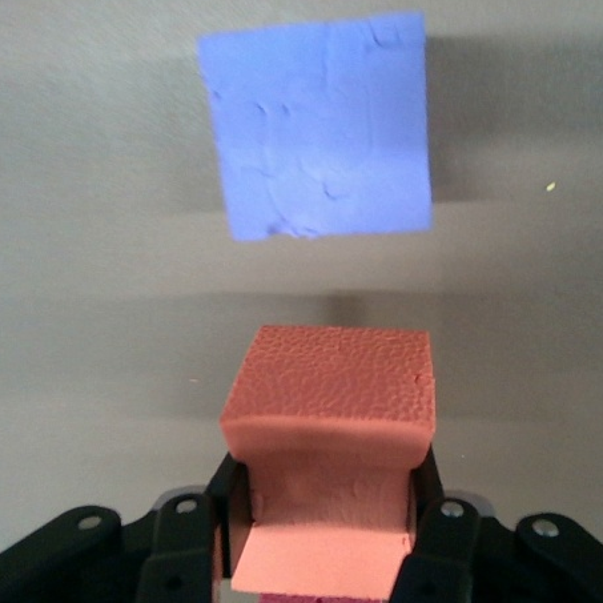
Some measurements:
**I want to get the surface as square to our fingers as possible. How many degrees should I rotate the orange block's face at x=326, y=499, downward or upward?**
turn it 13 degrees upward

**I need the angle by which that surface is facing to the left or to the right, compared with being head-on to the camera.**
7 degrees to the left

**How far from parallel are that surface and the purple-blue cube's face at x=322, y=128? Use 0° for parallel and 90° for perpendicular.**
4 degrees

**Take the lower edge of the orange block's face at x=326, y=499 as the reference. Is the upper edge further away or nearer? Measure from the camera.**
nearer

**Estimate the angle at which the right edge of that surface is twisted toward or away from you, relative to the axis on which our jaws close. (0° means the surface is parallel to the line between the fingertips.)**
2 degrees toward me

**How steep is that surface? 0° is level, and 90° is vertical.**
4 degrees

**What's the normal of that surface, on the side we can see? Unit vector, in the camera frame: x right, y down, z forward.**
(-0.14, 0.34, -0.93)

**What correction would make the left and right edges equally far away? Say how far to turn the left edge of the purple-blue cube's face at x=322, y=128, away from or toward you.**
turn it 6 degrees toward me

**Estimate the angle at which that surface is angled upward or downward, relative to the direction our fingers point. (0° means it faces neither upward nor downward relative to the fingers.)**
17 degrees downward

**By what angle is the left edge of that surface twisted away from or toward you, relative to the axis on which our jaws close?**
2 degrees away from me

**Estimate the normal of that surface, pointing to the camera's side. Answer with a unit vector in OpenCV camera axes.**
(-0.14, 0.40, -0.91)

